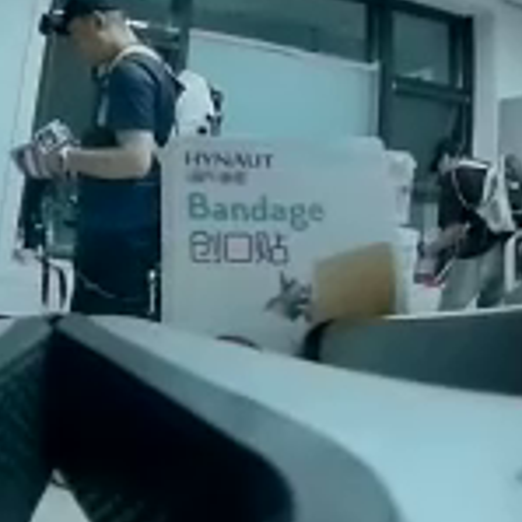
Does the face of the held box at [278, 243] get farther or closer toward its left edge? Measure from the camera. Closer.
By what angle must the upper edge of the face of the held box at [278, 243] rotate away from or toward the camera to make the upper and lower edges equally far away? Turn it 6° toward the camera.
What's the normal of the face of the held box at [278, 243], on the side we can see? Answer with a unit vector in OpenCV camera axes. x=0.23, y=-0.07, z=-0.97
